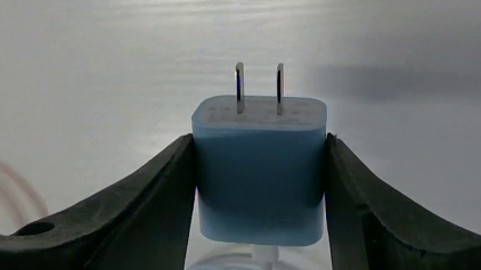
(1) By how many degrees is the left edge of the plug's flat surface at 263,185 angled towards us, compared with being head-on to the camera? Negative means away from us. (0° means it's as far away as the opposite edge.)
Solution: -7
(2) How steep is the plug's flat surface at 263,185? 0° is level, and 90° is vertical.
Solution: 12°
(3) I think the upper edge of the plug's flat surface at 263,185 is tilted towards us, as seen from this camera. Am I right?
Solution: yep
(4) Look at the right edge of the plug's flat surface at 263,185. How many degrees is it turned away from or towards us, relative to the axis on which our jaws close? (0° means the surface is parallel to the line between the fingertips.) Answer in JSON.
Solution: {"direction": "towards", "degrees": 4}
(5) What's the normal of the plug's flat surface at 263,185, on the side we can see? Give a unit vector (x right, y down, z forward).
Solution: (-0.15, 0.38, -0.91)
